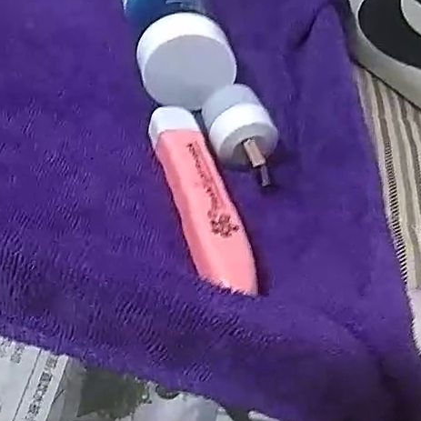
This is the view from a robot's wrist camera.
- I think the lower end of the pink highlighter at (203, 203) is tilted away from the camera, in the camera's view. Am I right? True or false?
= False.
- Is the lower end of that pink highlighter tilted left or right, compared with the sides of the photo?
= Right.
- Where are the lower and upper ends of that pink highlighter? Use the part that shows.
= (241, 300) and (159, 108)
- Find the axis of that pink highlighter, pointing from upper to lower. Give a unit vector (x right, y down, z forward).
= [0.32, 0.76, -0.57]
